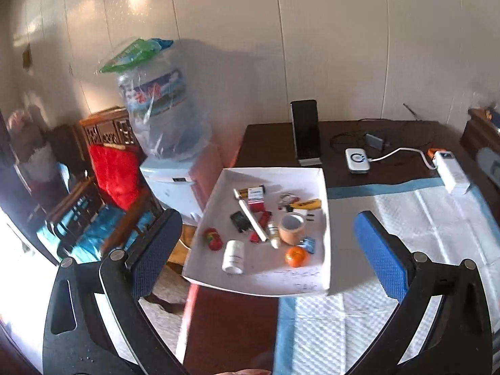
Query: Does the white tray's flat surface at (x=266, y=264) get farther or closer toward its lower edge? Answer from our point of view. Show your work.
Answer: Normal (right, down, forward): (-0.16, -0.71, -0.69)
Result: closer
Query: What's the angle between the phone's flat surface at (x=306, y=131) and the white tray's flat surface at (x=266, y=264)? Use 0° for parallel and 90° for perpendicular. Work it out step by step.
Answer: Normal (right, down, forward): (-0.09, 0.30, -0.95)
Other normal: (-0.16, -0.71, -0.69)
Result: 63 deg
